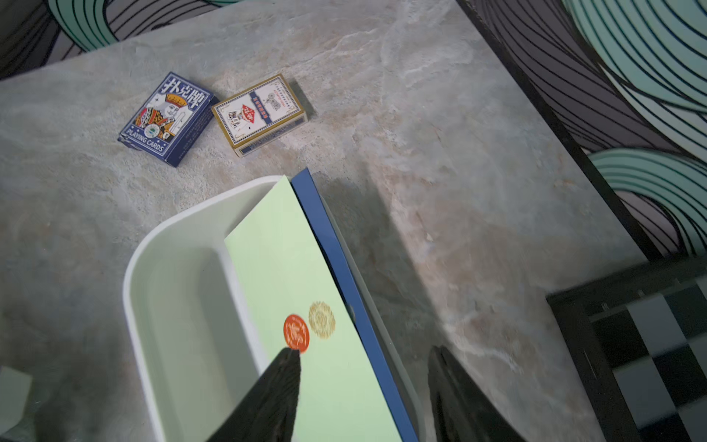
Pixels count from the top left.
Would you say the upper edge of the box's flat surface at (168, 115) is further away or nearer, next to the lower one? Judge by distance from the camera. further away
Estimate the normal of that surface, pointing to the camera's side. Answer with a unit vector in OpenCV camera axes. [0.05, -0.22, -0.97]
